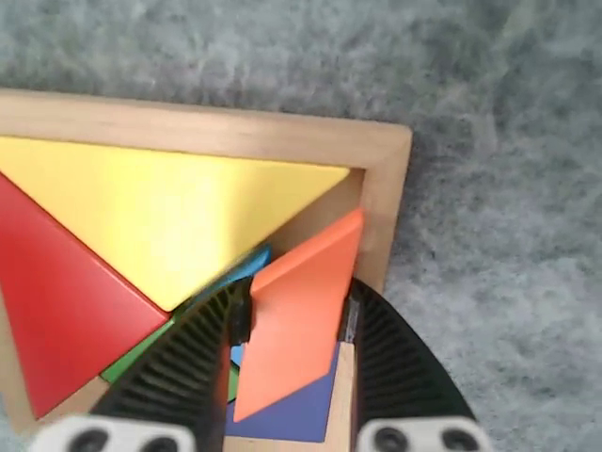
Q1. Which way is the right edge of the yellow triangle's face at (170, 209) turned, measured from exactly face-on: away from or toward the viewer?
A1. toward

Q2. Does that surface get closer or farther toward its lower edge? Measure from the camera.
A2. farther

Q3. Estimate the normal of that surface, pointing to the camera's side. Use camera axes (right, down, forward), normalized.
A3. x=-0.07, y=0.43, z=-0.90

